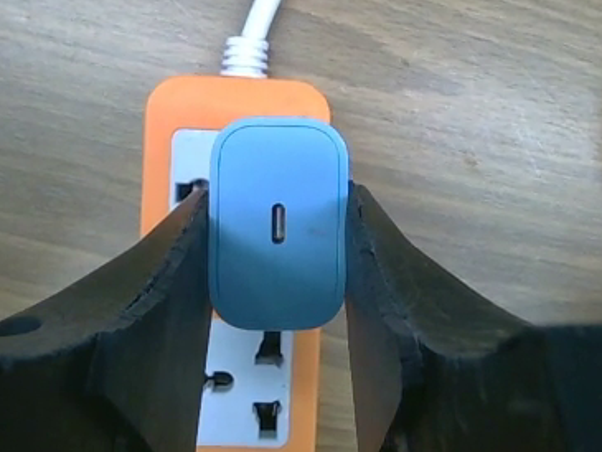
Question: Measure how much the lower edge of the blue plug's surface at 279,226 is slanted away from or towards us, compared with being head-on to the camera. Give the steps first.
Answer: Normal (right, down, forward): x=0.02, y=0.17, z=-0.99
Result: Away from us by 10°

